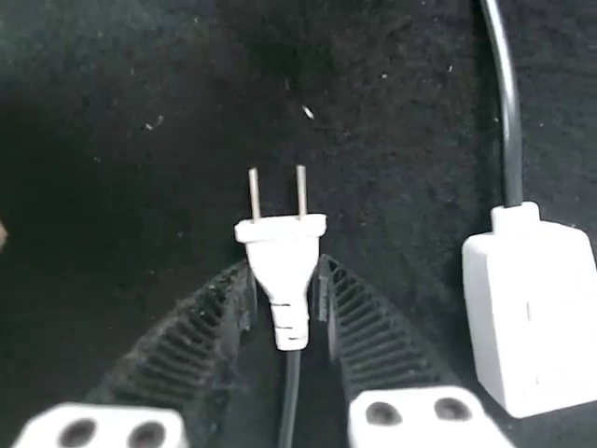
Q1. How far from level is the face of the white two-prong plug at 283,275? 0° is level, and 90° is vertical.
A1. 1°

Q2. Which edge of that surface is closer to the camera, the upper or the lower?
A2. upper

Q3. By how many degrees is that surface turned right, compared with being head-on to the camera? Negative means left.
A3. 0

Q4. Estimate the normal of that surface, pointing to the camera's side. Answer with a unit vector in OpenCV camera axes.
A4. (0.04, 0.18, -0.98)

